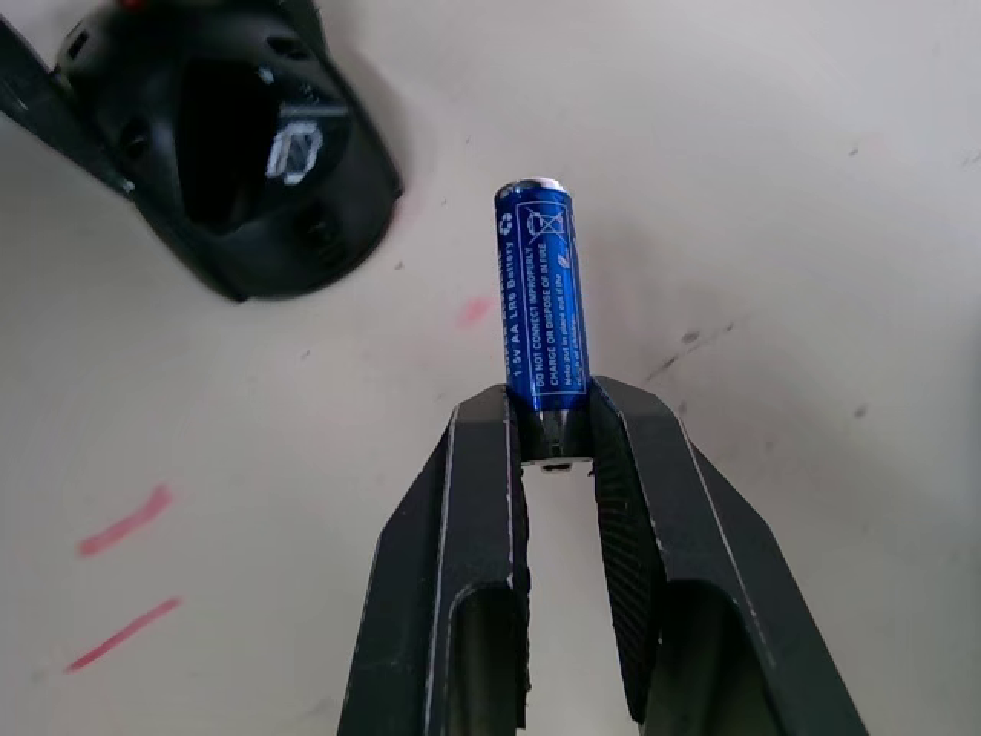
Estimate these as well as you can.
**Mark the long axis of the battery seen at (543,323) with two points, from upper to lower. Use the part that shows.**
(527,179) and (558,464)

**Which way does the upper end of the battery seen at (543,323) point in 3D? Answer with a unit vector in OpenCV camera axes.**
x=-0.08, y=-0.96, z=0.27

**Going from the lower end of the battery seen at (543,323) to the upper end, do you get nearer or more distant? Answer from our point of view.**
more distant

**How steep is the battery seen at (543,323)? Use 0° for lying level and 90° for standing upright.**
6°

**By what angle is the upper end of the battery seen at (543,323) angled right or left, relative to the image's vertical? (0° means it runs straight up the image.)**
left by 6°

